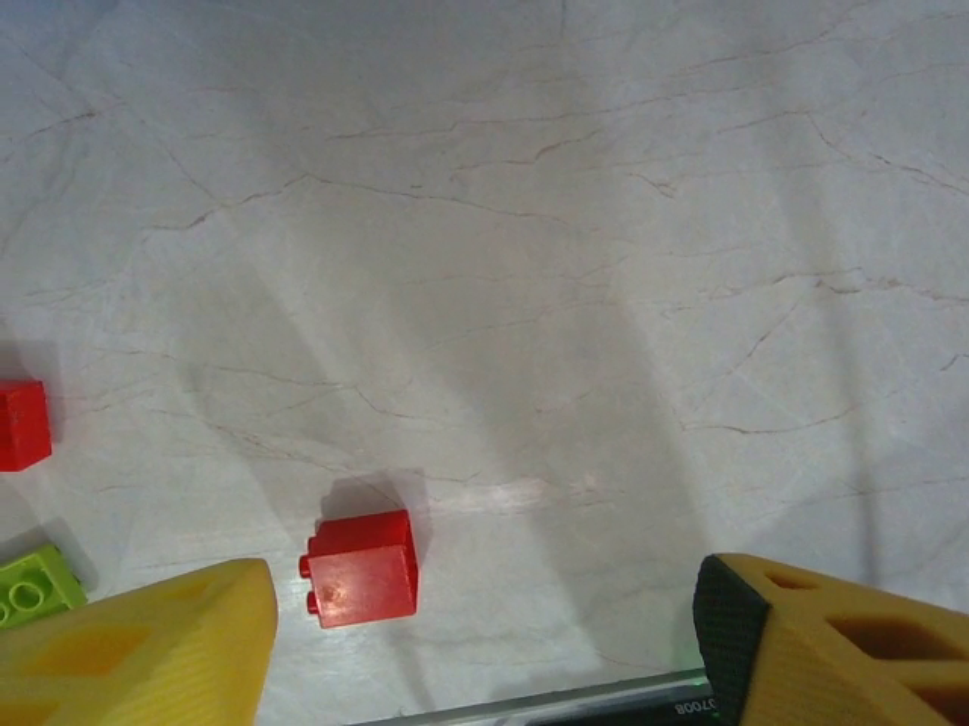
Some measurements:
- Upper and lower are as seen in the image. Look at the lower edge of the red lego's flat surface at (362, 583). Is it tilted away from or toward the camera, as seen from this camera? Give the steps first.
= Normal (right, down, forward): [0.07, 0.17, -0.98]
Result: away
